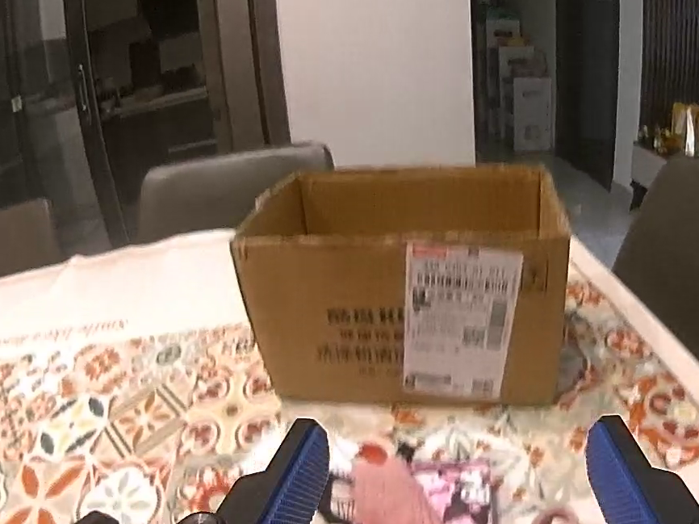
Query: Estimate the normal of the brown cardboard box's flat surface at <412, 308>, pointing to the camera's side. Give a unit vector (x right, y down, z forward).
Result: [-0.24, 0.49, -0.84]
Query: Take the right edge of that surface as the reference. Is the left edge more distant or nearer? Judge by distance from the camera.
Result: More distant
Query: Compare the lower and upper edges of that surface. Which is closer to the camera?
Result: The upper edge
